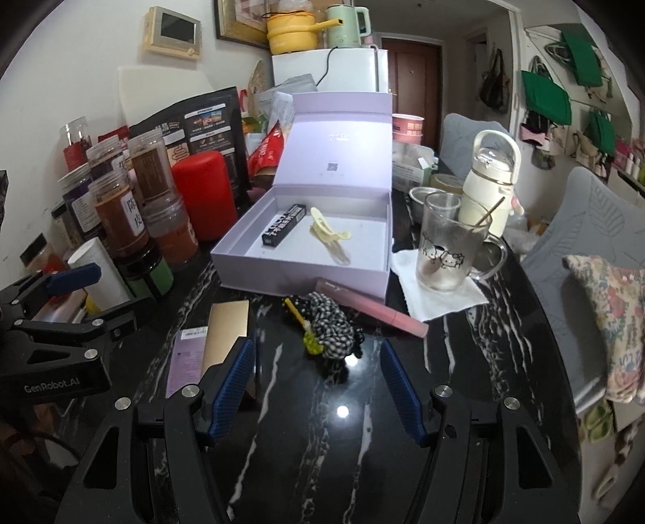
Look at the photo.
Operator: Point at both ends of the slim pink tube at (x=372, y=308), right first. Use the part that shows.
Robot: (x=427, y=333) and (x=316, y=283)
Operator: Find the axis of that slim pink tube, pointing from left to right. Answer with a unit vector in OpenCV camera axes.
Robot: x=0.90, y=0.39, z=-0.20
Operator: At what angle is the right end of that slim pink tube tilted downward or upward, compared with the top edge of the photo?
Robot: 24 degrees downward
